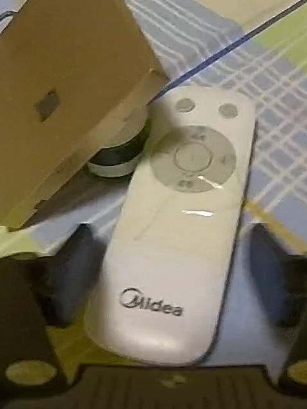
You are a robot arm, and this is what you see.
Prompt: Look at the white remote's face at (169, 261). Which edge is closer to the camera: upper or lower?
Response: Lower.

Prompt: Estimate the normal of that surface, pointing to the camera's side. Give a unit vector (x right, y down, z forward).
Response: x=-0.01, y=-0.54, z=-0.84

